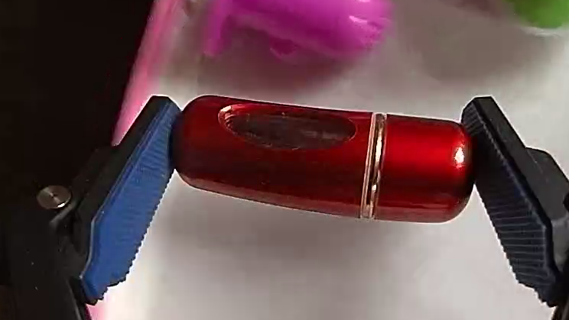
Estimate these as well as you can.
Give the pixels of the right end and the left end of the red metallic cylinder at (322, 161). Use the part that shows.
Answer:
(473, 176) and (172, 132)
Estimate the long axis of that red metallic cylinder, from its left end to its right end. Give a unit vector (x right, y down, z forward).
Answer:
x=0.97, y=0.16, z=-0.17
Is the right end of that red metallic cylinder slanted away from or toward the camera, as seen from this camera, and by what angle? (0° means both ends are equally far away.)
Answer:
toward by 6 deg
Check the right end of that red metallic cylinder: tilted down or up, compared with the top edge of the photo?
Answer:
down
